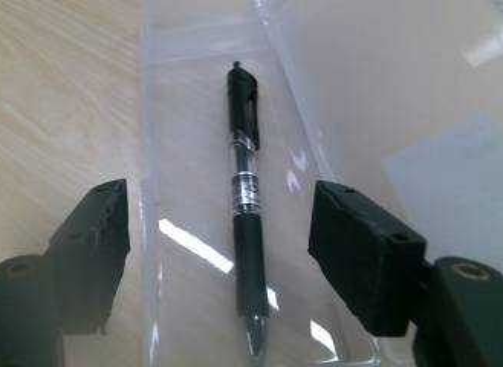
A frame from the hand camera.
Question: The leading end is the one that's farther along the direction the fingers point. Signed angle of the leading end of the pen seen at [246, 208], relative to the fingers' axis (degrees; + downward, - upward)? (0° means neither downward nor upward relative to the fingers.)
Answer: -44

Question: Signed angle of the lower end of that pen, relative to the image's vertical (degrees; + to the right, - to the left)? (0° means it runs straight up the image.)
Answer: 3

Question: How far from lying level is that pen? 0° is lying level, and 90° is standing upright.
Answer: 3 deg

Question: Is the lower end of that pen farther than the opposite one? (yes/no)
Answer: No

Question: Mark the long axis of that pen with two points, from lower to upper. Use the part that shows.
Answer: [254, 366] and [239, 61]

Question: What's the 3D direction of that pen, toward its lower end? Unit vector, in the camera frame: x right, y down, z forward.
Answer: [0.05, 0.88, -0.47]

